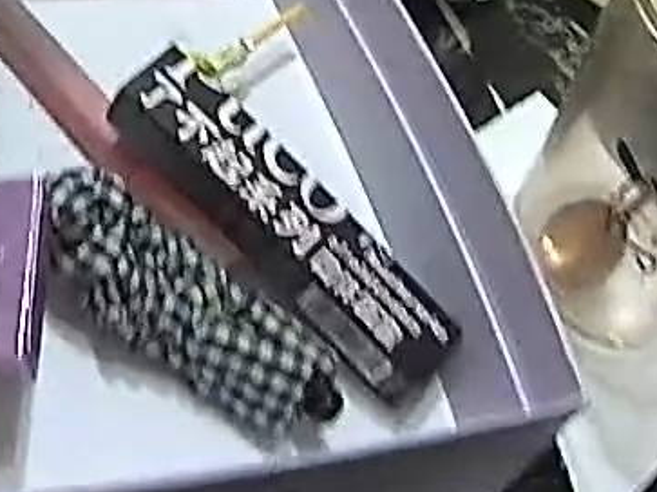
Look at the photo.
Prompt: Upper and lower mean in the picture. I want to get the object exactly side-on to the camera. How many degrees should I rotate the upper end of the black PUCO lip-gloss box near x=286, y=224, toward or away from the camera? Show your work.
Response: Ends: upper x=137, y=71; lower x=428, y=382
Axis, lower to upper (right, down, forward): x=-0.70, y=-0.72, z=0.00
Result: turn it 2 deg toward the camera

